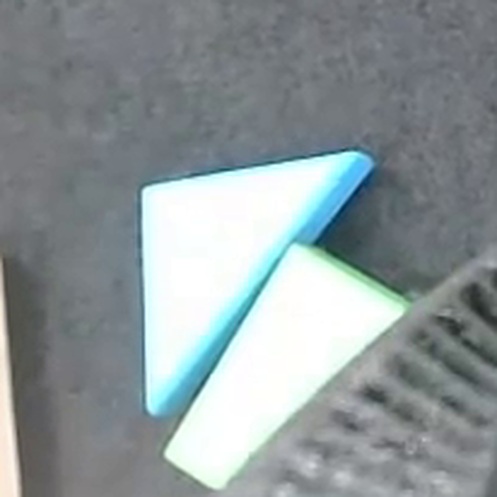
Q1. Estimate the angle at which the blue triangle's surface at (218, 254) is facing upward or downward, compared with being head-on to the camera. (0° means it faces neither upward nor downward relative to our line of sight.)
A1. 5° up.

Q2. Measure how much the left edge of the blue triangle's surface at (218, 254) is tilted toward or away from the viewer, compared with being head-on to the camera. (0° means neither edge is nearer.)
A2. 27° away.

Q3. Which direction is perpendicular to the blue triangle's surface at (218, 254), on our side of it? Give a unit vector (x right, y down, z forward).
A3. x=-0.43, y=-0.08, z=-0.90

